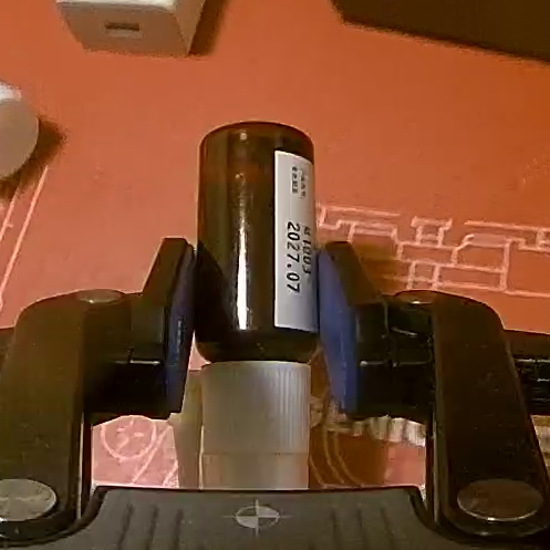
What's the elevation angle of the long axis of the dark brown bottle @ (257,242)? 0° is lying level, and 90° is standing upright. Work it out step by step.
Ends: lower (256,361); upper (259,122)
Axis, upper to lower (right, down, forward): (0.00, 0.91, -0.42)
Up: (-0.17, -0.33, -0.93)
Result: 5 degrees.
